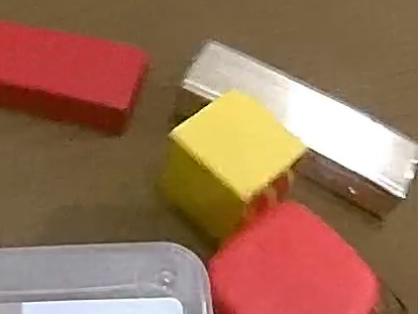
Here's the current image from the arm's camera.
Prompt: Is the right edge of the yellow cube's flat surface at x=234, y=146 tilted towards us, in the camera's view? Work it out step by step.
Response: Normal (right, down, forward): (0.18, -0.56, -0.81)
Result: nope

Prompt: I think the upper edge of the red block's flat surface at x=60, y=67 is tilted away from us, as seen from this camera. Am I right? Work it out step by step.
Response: Normal (right, down, forward): (0.15, -0.49, -0.86)
Result: yep

